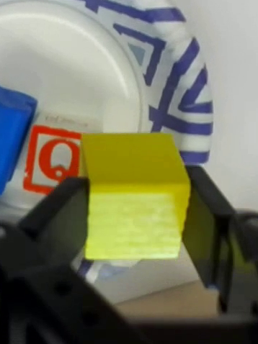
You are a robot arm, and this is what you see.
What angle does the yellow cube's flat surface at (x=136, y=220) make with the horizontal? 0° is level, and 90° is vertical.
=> 19 degrees
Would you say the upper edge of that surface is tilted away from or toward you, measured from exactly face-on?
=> toward
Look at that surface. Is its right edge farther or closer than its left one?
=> farther
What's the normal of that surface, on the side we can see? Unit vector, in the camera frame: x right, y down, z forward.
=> x=0.21, y=0.53, z=-0.82
